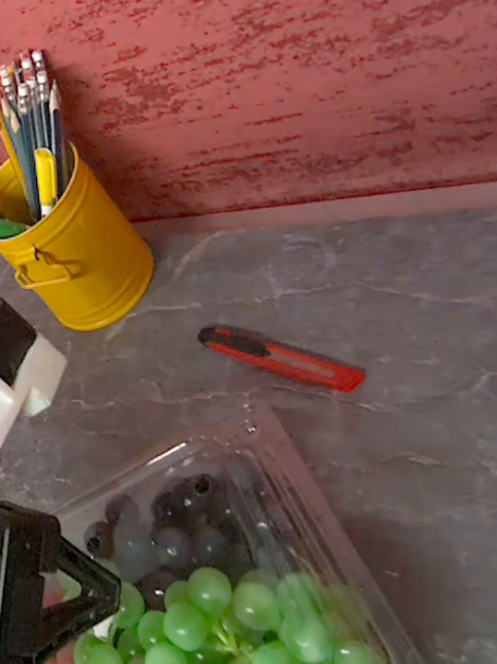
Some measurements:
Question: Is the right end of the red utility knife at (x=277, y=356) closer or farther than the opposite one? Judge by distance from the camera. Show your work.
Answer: Ends: right (x=362, y=384); left (x=199, y=331)
Axis, left to right (right, down, forward): [0.83, 0.25, -0.50]
Result: Closer

